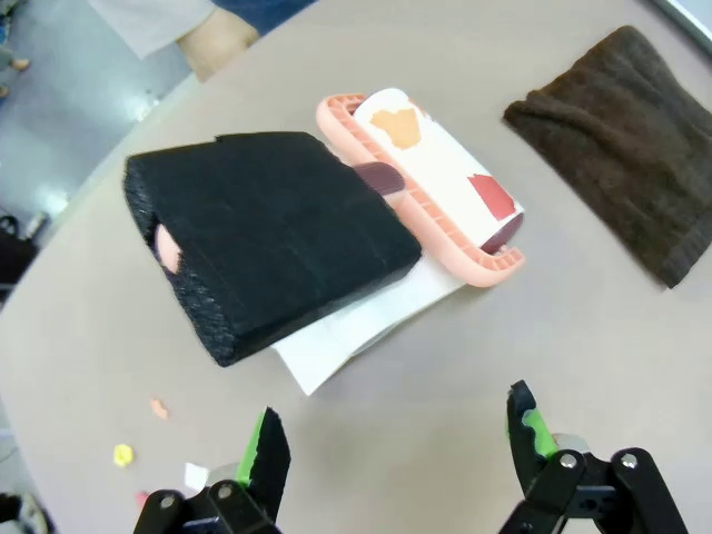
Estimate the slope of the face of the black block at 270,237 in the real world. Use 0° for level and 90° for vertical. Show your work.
Normal (right, down, forward): [0.45, -0.54, -0.71]
Up: [-0.17, -0.19, -0.97]
Result: 45°
